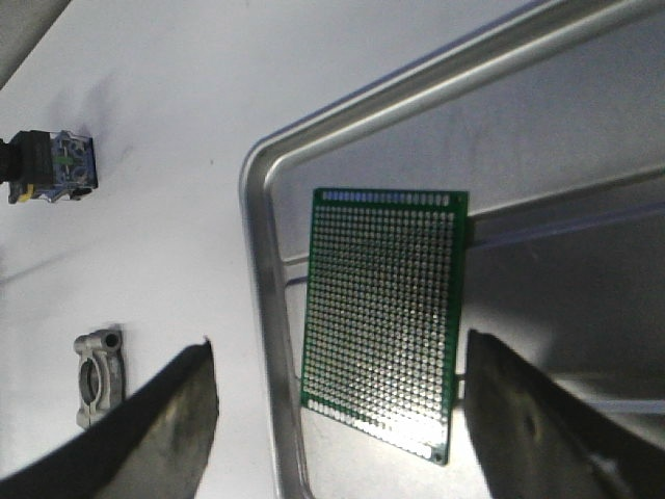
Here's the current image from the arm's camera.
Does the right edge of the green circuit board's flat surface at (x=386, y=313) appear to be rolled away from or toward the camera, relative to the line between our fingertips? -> Toward.
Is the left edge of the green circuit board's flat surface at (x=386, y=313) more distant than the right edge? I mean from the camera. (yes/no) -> Yes.
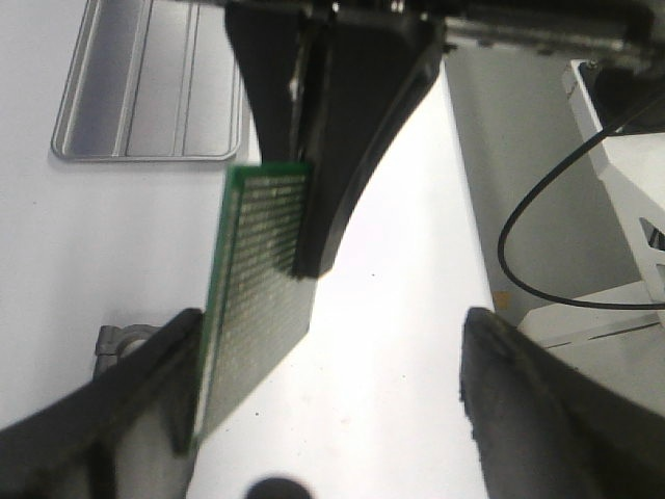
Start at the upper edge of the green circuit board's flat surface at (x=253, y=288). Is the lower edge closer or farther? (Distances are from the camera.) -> Farther.
